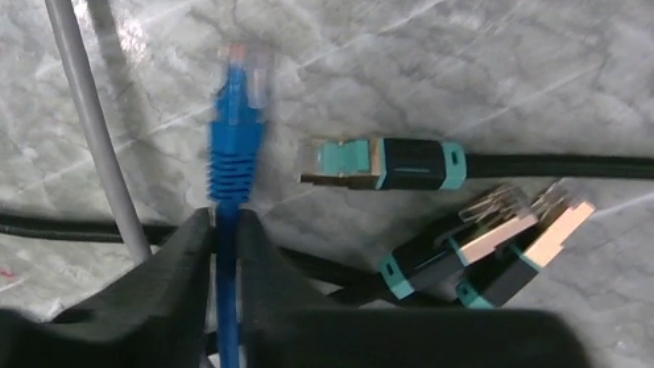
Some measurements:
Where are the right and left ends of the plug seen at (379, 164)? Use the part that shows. (466, 167) and (299, 162)
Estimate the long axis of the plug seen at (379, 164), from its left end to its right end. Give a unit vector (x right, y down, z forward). x=1.00, y=0.04, z=0.00
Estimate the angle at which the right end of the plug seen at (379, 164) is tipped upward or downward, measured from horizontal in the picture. 2 degrees down
